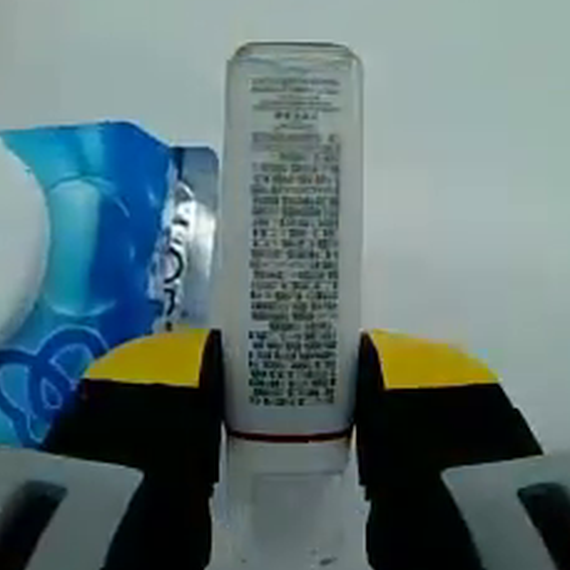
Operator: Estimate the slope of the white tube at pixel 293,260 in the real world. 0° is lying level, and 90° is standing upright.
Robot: 20°
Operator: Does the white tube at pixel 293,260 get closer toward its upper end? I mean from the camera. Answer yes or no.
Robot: Yes
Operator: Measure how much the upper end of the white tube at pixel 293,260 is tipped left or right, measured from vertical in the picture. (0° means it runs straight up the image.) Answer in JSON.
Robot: {"direction": "right", "degrees": 1}
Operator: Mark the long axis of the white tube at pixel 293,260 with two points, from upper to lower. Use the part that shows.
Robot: 296,43 and 287,474
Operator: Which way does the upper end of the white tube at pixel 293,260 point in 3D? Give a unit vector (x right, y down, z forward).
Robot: [0.02, -0.98, -0.19]
